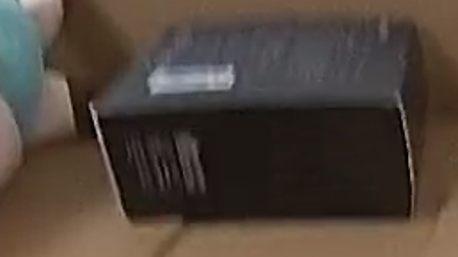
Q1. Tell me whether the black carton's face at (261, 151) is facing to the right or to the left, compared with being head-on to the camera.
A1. Left.

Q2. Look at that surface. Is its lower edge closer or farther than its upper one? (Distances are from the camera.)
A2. Farther.

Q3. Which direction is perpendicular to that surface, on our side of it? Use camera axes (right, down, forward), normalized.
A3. (-0.23, 0.34, -0.91)

